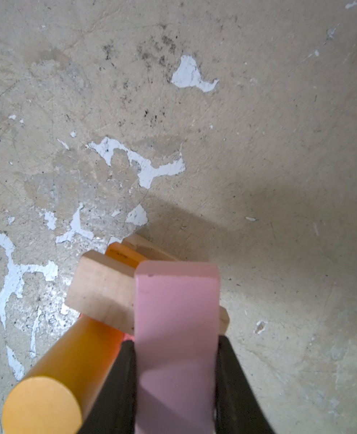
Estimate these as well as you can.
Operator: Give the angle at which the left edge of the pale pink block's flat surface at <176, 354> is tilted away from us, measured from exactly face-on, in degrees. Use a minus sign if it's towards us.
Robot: -2
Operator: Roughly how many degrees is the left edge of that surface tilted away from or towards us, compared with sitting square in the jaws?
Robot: 0 degrees
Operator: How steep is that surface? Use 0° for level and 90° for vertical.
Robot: 4 degrees
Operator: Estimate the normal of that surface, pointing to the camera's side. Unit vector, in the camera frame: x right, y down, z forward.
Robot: [0.04, 0.06, -1.00]
